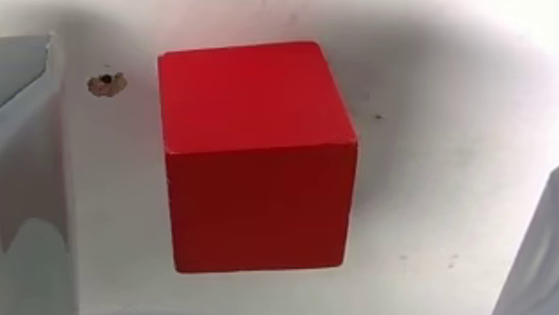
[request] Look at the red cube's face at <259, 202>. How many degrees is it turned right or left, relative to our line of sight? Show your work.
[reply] Normal (right, down, forward): (0.18, 0.59, -0.79)
Result: right by 11 degrees
